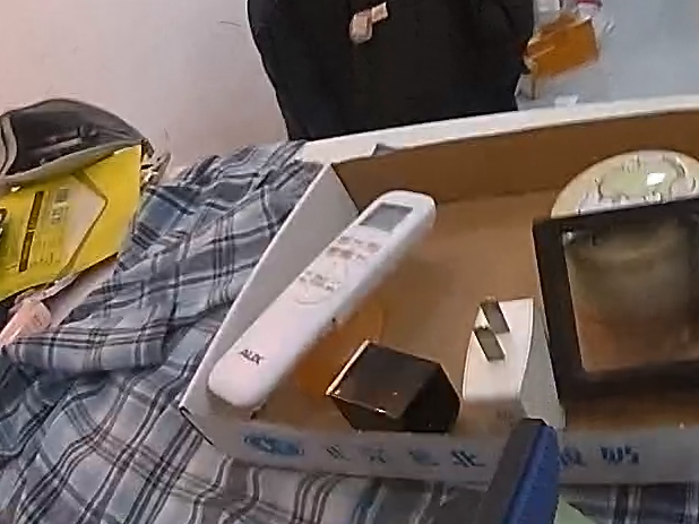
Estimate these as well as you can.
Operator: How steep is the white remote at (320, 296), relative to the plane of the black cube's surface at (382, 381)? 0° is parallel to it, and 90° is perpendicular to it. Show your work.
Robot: Ends: right (428, 195); left (217, 402)
Axis, left to right (right, down, forward): x=0.68, y=-0.61, z=0.40
Other normal: x=-0.42, y=-0.73, z=-0.53
Result: 3°
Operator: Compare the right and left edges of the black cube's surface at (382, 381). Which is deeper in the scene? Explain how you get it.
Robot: Normal (right, down, forward): x=-0.42, y=-0.73, z=-0.53
Result: the left edge
